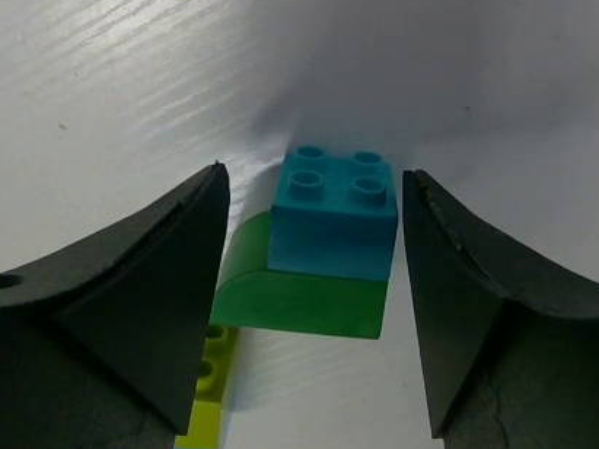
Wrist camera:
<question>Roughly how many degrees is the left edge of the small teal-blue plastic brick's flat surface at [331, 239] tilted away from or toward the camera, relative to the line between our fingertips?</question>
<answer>away by 3 degrees</answer>
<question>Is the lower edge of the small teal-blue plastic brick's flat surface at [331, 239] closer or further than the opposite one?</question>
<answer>further</answer>
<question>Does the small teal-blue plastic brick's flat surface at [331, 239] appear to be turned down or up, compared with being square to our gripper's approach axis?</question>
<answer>up</answer>
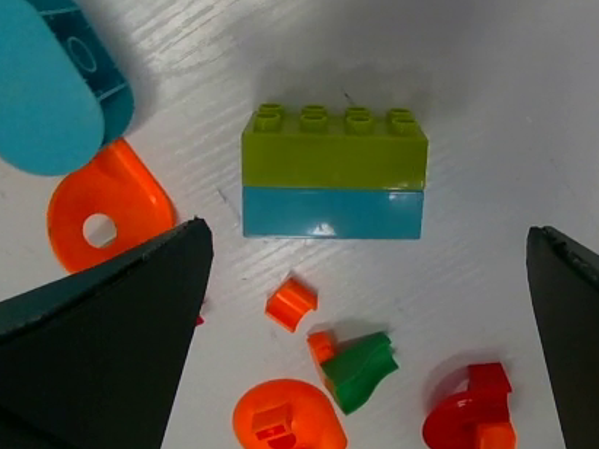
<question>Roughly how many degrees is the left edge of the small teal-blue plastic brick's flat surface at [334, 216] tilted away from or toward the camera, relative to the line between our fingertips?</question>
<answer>toward by 7 degrees</answer>
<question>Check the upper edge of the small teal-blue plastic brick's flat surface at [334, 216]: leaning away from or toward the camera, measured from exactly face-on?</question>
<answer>toward</answer>
